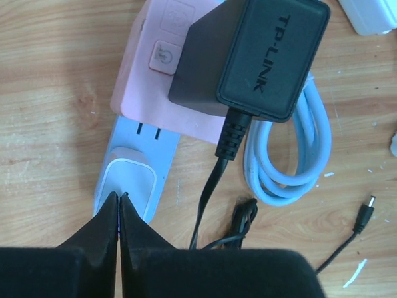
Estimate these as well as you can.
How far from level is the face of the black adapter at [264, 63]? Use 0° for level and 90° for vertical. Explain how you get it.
Normal (right, down, forward): x=0.34, y=0.20, z=-0.92
Up: x=0.36, y=0.17, z=-0.92
Result: 2 degrees.

